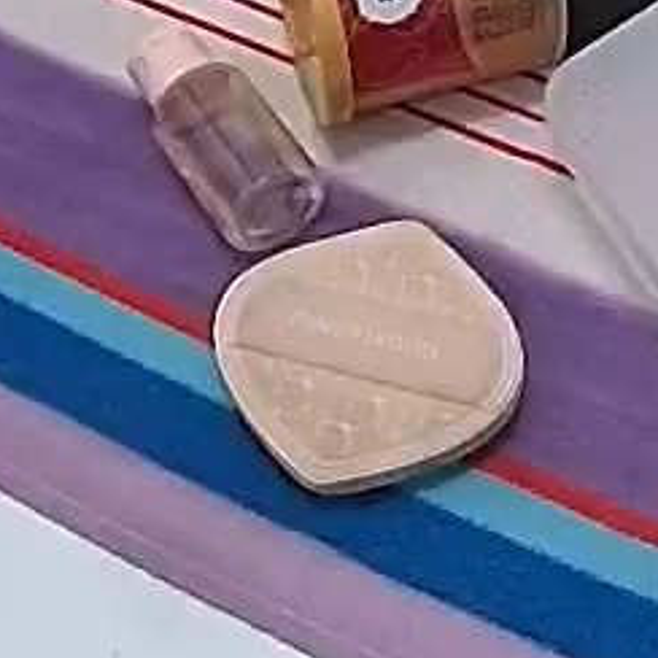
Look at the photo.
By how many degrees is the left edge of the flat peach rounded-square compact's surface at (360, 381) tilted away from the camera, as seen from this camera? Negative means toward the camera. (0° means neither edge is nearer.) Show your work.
Normal (right, down, forward): x=-0.08, y=-0.45, z=-0.89
Result: 4
